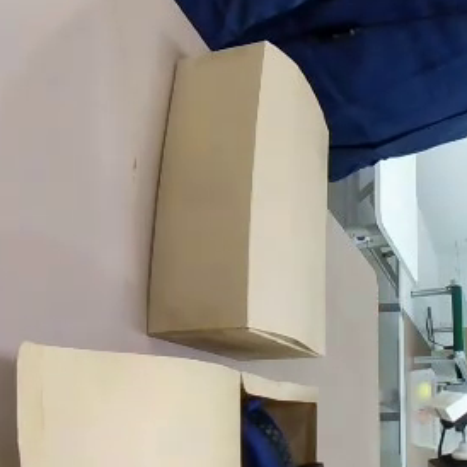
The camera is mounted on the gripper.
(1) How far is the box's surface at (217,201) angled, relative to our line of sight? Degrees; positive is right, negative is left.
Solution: -30
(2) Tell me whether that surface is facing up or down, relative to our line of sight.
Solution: up
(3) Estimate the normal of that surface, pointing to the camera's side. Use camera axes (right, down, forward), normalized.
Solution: (-0.46, -0.29, -0.84)
